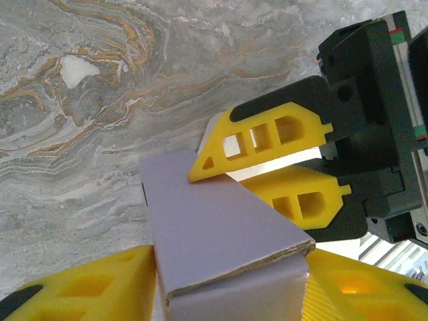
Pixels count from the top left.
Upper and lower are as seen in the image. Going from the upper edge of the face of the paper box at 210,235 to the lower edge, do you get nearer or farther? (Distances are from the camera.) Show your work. Normal (right, down, forward): [-0.11, -0.95, -0.28]
Result: Nearer.
